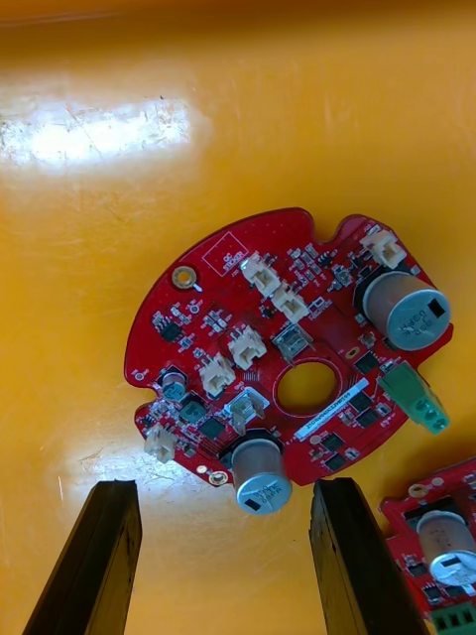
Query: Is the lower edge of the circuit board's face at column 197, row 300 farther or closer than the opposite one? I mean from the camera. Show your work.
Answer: Normal (right, down, forward): x=0.13, y=0.41, z=-0.90
Result: farther
